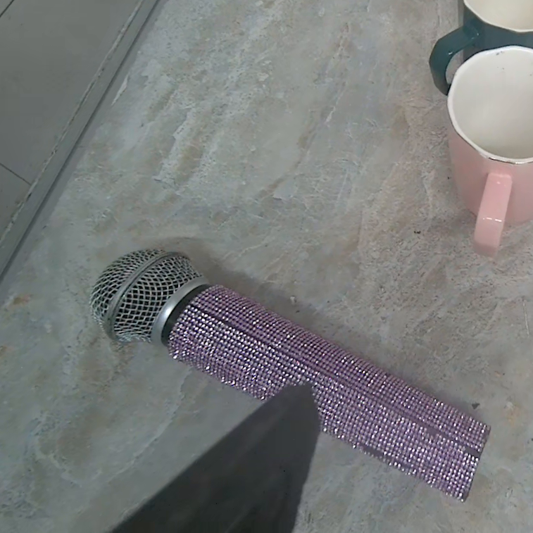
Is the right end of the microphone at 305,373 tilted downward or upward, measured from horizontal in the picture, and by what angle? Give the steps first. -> Ends: right 479,464; left 105,269
Result: down by 27 deg
